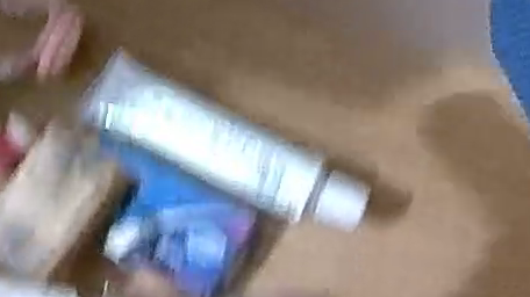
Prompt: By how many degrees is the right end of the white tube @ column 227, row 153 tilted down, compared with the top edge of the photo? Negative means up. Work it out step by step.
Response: Ends: right column 363, row 216; left column 96, row 81
Result: 27

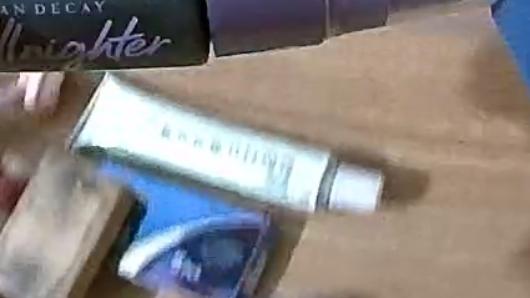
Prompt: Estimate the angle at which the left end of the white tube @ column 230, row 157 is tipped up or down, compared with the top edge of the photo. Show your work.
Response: Ends: left column 83, row 104; right column 380, row 200
Result: up by 18°

